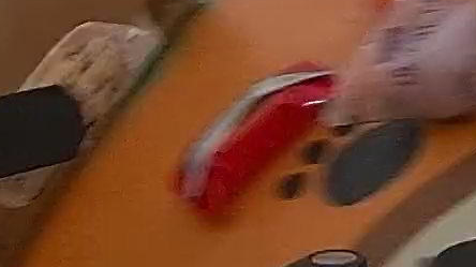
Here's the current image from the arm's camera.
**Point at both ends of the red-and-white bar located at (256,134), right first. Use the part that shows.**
(329,69) and (184,200)

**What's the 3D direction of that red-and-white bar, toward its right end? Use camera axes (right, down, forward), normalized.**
[0.76, -0.65, 0.05]

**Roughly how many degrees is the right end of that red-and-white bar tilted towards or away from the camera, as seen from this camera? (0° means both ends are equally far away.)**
Away by 4 degrees.

